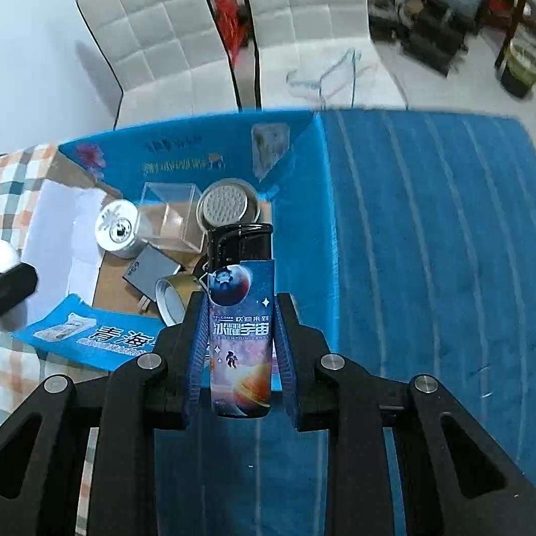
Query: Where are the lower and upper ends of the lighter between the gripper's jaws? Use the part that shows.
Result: (242, 417) and (241, 223)
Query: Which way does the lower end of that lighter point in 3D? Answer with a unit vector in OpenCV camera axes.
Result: x=0.01, y=1.00, z=0.10
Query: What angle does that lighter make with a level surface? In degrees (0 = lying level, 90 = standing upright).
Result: 19°
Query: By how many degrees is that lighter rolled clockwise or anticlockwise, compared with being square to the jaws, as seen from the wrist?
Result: 1° anticlockwise
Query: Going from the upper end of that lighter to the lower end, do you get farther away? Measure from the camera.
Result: Yes
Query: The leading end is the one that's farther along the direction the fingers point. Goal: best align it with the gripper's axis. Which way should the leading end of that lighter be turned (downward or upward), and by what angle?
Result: Turn it 72° down
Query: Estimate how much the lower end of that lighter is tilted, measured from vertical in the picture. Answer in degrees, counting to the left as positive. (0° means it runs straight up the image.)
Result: 0
